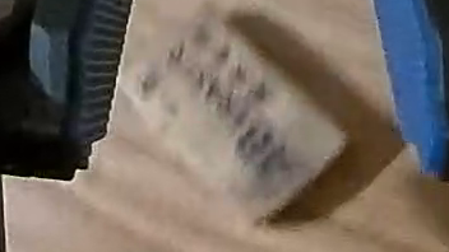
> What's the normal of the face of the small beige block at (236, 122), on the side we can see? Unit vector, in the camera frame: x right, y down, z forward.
x=-0.18, y=-0.14, z=-0.97
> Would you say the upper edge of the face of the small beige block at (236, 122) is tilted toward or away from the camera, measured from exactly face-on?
Away
